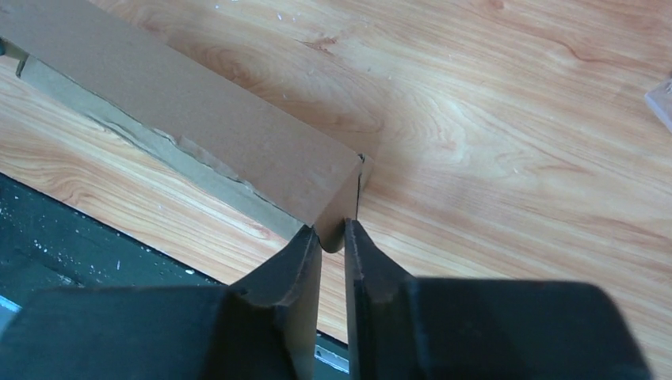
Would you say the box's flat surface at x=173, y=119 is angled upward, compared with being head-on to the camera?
Yes
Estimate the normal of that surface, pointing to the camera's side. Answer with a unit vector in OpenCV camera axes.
x=0.14, y=-0.43, z=-0.89
